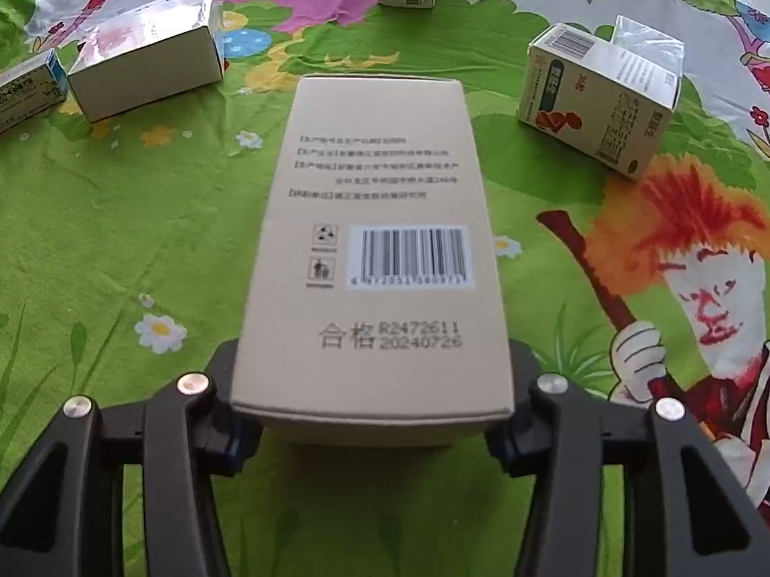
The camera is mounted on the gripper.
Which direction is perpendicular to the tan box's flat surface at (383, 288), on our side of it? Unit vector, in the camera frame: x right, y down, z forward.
x=0.03, y=-0.43, z=-0.90

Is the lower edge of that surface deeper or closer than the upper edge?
closer

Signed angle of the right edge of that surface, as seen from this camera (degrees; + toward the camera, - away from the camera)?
-2

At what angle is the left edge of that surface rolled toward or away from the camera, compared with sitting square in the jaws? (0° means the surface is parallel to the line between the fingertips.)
0°

